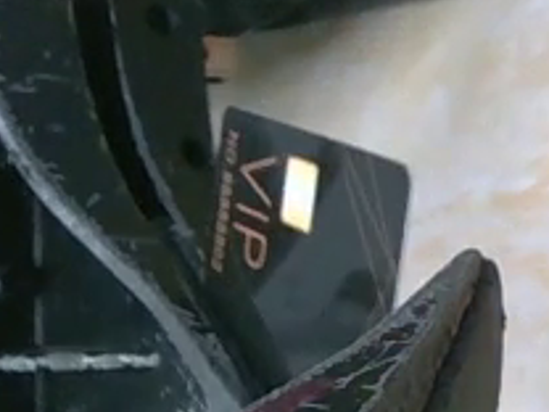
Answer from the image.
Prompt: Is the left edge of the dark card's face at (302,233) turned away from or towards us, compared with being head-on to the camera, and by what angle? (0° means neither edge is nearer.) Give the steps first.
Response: Normal (right, down, forward): x=-0.83, y=0.09, z=-0.55
Result: 55 deg away

